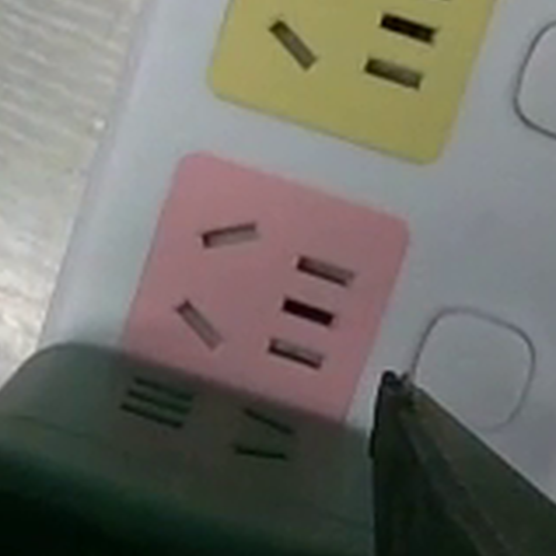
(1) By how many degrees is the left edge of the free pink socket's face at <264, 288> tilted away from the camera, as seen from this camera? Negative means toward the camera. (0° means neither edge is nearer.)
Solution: 4
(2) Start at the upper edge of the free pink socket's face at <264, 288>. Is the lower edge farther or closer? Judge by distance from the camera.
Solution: Farther
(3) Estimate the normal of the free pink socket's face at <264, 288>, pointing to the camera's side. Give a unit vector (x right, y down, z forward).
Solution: [-0.05, 0.18, -0.98]
